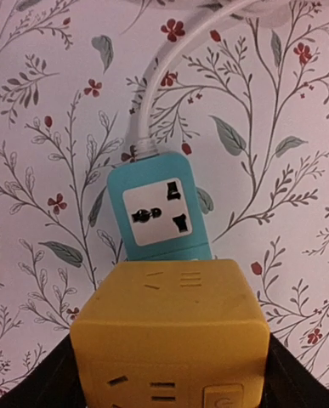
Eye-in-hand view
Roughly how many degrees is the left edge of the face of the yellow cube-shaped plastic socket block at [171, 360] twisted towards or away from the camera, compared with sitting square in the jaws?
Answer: away by 4°
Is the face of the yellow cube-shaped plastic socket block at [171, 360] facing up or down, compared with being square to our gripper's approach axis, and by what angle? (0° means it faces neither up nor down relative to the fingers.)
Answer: up by 20°
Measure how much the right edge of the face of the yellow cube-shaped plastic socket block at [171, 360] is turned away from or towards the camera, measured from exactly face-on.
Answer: towards by 5°
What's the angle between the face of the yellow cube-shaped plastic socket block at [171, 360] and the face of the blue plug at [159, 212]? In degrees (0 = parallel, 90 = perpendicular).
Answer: 7°
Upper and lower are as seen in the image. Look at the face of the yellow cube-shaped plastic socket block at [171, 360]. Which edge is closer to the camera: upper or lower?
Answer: upper
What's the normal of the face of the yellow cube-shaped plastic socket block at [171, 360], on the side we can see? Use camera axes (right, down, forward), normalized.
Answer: (-0.09, 0.10, -0.99)
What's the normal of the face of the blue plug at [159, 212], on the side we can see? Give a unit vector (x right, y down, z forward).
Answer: (0.00, 0.17, -0.99)
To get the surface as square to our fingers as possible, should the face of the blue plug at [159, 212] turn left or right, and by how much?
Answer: turn it left by 2°
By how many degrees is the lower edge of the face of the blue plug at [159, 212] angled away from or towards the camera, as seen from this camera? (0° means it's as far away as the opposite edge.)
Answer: away by 12°
